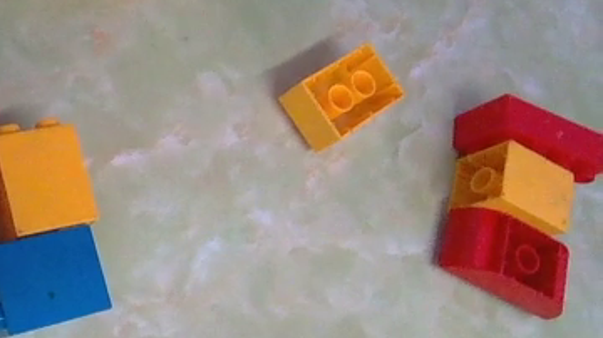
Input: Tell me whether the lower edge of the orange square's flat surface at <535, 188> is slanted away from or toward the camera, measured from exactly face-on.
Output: toward
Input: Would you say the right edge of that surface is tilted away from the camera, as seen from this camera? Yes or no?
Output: yes
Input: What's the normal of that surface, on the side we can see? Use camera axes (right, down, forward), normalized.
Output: (0.56, -0.24, -0.79)
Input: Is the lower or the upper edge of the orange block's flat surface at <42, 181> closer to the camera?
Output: lower
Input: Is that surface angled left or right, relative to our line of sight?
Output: right
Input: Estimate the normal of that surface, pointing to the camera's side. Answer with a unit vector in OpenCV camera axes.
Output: (0.54, -0.31, -0.78)
